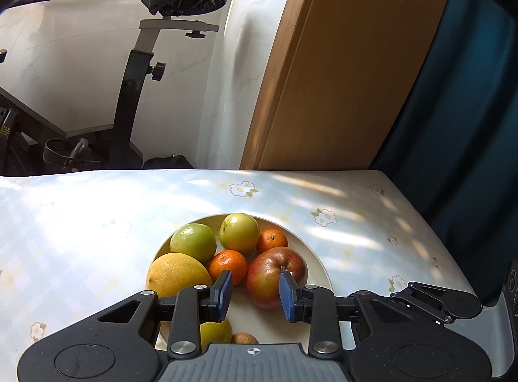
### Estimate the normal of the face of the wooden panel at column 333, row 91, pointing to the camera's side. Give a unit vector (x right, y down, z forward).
x=0.31, y=0.67, z=-0.68

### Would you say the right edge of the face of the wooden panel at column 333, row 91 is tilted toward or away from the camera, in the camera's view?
away

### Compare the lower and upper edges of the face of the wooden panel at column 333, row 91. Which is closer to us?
upper

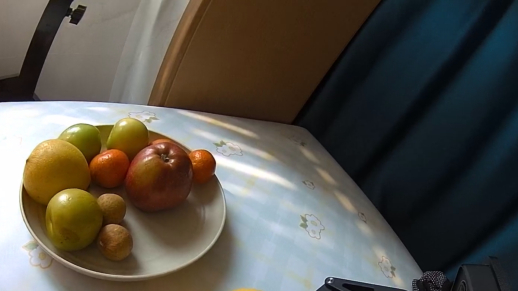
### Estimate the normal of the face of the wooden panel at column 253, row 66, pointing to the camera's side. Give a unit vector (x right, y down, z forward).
x=0.45, y=0.61, z=-0.65

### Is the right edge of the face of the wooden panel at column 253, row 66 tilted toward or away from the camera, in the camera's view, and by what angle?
28 degrees away

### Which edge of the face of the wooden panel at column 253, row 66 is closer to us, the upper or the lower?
upper

